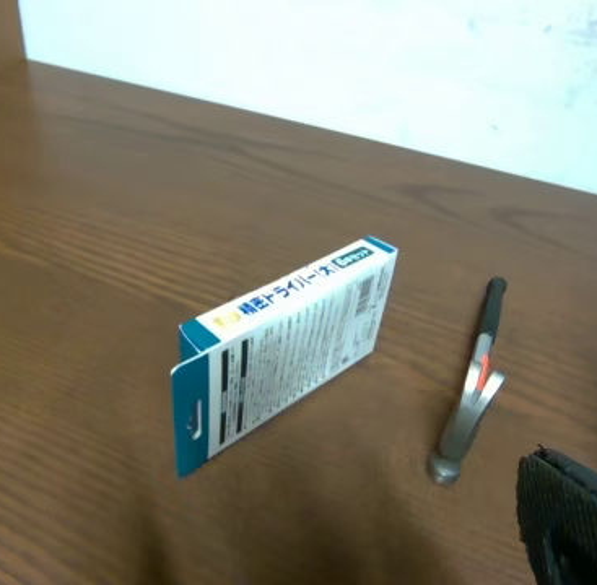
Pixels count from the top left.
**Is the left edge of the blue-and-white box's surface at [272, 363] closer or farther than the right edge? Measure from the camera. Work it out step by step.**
Normal (right, down, forward): [0.70, 0.49, -0.53]
Result: closer

